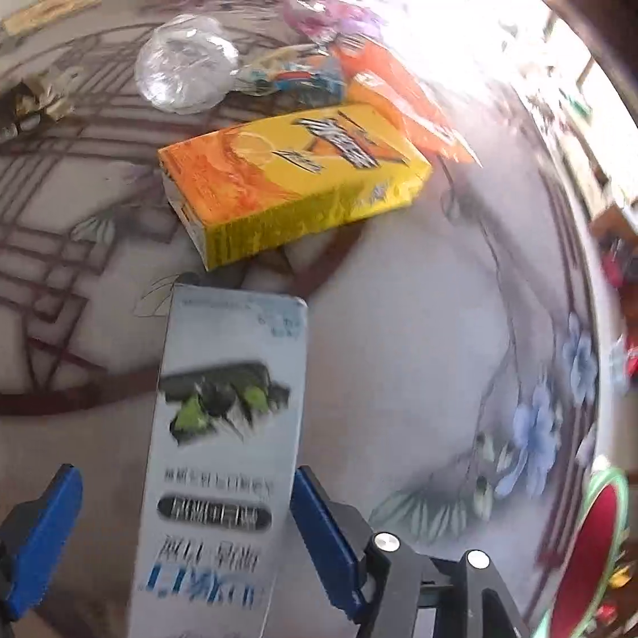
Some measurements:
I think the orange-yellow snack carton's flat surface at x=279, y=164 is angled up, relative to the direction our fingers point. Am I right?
Yes.
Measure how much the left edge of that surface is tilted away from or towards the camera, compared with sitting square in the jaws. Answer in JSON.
{"direction": "away", "degrees": 6}
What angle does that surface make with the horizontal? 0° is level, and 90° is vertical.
2 deg.
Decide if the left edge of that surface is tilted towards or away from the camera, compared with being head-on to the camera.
Towards.
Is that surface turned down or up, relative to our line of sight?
Up.
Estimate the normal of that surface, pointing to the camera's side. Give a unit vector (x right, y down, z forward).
x=0.27, y=-0.32, z=-0.91
